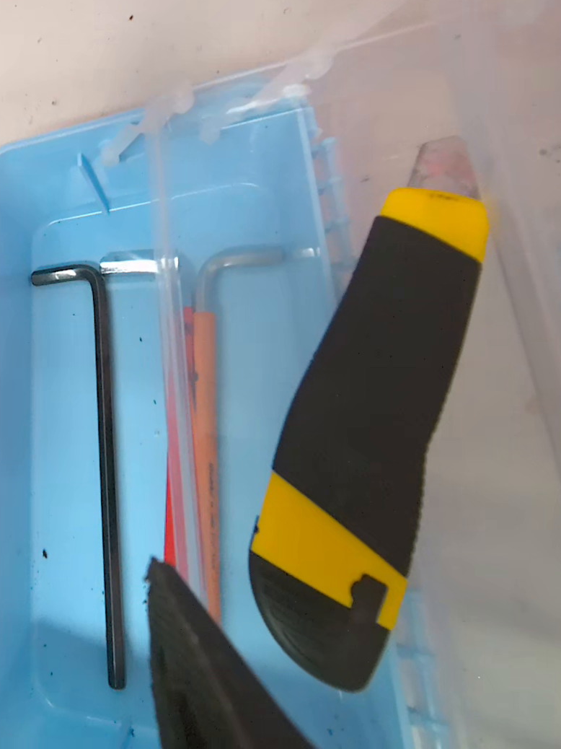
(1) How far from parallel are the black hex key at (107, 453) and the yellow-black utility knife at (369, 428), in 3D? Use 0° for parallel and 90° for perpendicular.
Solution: 25 degrees.
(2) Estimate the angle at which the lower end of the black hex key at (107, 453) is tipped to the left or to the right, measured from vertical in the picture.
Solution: 2 degrees right.
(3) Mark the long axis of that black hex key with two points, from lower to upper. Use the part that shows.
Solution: (116, 690) and (99, 260)
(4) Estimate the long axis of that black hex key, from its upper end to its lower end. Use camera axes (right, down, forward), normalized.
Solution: (0.11, 0.98, -0.15)
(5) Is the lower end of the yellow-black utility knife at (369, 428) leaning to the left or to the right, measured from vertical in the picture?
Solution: Left.
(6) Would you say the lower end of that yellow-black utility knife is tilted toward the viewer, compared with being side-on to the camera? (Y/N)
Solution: Y
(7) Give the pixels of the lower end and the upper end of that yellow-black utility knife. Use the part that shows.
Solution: (296, 666) and (441, 189)
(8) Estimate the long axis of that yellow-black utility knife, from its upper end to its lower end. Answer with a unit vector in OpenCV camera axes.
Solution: (-0.31, 0.92, -0.23)
